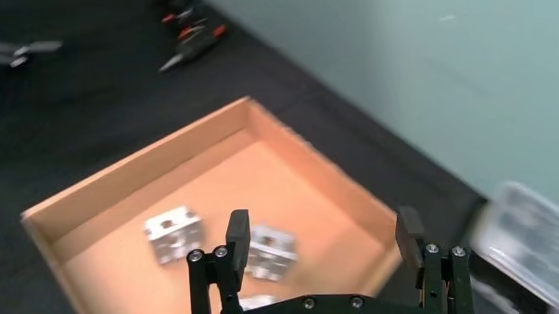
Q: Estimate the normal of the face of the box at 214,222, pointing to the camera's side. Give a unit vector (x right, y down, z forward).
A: x=0.14, y=-0.63, z=-0.76
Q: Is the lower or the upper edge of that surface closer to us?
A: lower
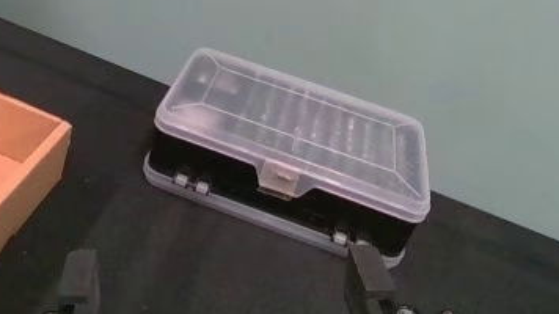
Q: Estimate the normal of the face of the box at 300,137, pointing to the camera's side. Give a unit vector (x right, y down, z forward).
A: x=0.30, y=-0.72, z=-0.63
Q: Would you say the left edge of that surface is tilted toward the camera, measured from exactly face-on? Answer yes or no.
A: yes
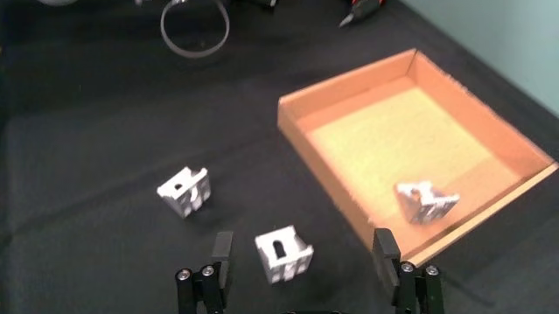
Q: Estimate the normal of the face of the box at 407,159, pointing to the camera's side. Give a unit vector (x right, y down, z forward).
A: x=0.07, y=-0.57, z=-0.82
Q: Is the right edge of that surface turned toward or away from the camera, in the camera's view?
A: away
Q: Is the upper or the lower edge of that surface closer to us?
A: lower
